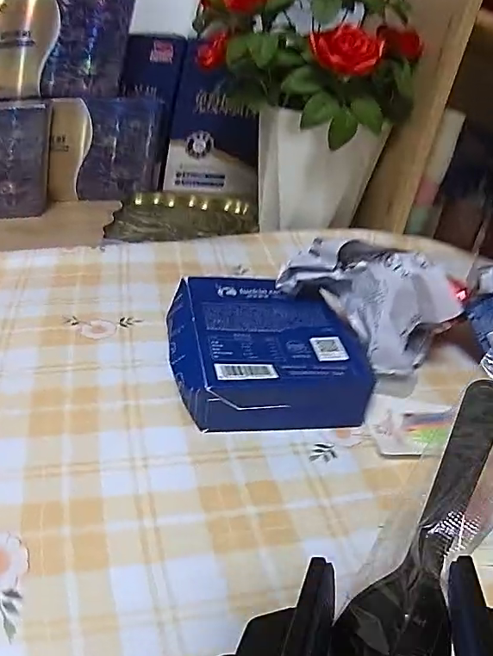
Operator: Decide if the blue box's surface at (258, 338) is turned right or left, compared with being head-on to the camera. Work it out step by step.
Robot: Normal (right, down, forward): x=0.14, y=-0.85, z=-0.50
Result: Right.
